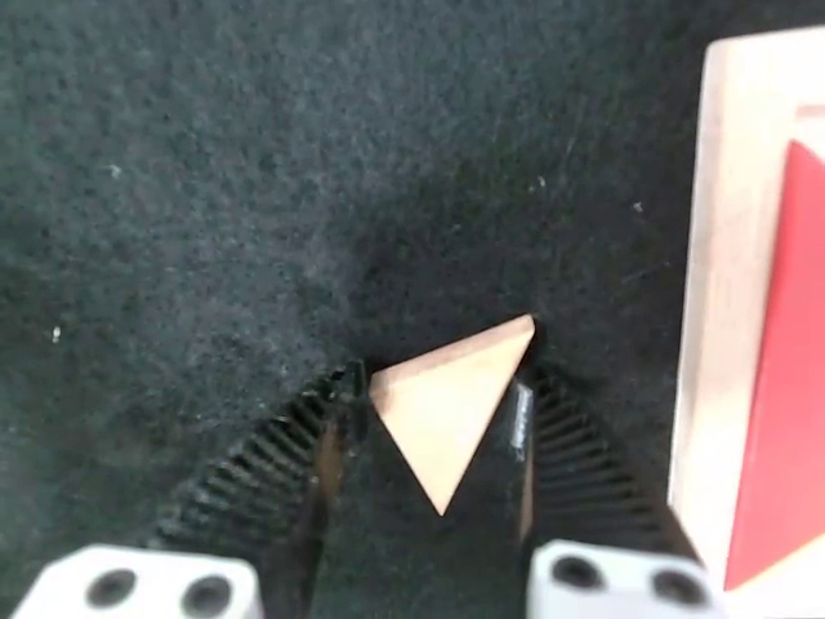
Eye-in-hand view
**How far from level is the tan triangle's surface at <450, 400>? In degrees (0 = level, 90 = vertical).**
2 degrees

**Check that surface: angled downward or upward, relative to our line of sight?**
Down

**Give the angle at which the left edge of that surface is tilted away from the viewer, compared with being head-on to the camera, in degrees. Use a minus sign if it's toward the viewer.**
2

